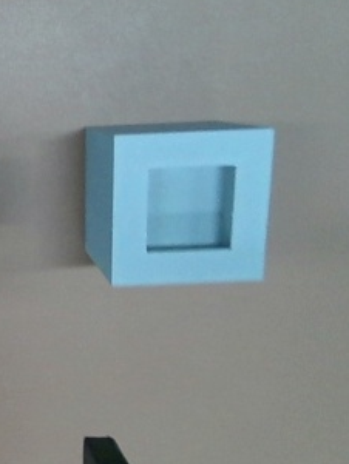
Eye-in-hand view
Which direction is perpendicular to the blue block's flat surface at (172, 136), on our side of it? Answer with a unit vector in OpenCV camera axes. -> [0.33, 0.22, -0.92]
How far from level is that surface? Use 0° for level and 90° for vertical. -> 1 degree.
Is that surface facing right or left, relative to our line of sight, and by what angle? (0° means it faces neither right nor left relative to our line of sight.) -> Right by 19 degrees.
